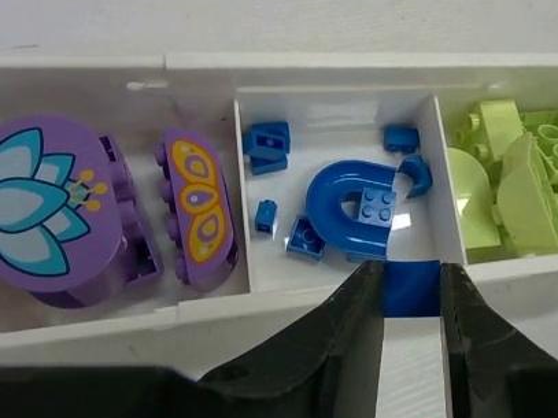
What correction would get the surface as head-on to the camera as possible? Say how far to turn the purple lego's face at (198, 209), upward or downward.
Turn it 16 degrees down
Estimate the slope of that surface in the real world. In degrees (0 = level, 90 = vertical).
1 degree
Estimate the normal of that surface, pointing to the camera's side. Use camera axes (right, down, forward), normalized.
(-0.01, -0.28, -0.96)
